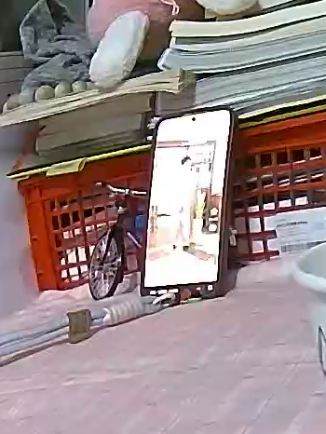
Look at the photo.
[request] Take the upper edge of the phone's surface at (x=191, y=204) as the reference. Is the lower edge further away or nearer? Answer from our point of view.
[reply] nearer
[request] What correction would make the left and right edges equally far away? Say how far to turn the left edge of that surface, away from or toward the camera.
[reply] turn it toward the camera by 29°
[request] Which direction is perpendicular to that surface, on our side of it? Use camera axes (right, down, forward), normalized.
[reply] (-0.51, -0.19, -0.84)
